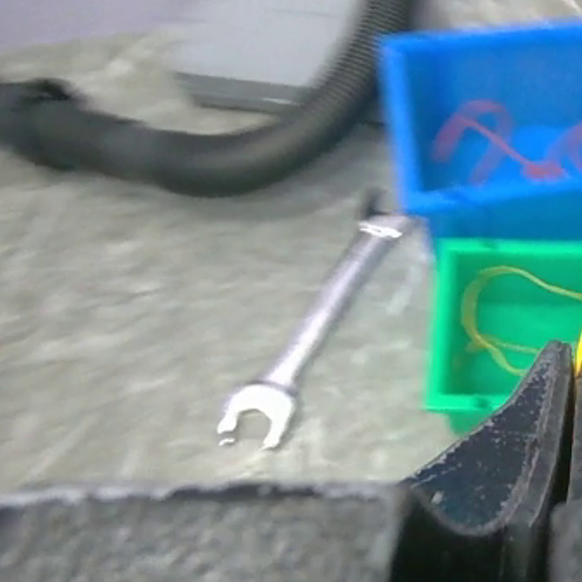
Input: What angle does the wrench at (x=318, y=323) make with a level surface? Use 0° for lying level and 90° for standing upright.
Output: 1°
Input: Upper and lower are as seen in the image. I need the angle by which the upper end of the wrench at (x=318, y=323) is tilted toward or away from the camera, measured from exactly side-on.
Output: away from the camera by 17°
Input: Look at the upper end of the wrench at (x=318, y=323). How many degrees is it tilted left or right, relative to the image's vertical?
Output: right by 33°
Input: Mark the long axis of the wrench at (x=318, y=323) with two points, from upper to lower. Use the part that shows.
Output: (x=395, y=206) and (x=235, y=451)
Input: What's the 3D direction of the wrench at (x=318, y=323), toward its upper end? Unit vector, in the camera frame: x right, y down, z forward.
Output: (0.51, -0.80, 0.31)
